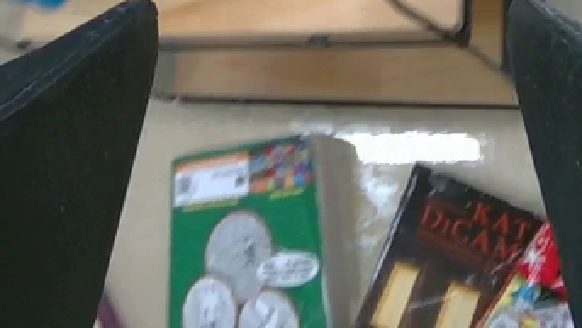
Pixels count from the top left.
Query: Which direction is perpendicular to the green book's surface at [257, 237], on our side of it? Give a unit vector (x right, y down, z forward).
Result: (-0.55, -0.09, -0.83)
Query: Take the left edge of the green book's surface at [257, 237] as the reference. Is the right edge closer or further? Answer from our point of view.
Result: closer
